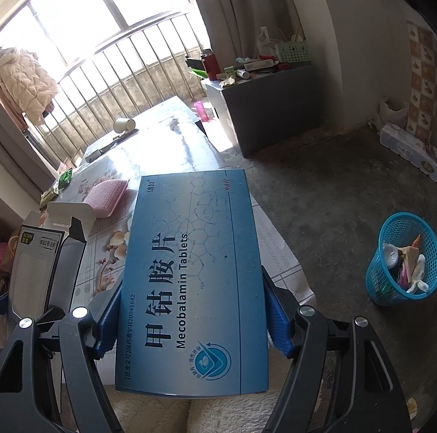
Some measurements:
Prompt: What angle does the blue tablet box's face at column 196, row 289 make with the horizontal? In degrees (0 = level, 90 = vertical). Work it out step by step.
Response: Normal (right, down, forward): x=0.00, y=-0.58, z=-0.82
Up: x=-0.28, y=-0.60, z=-0.75
Result: 16 degrees.

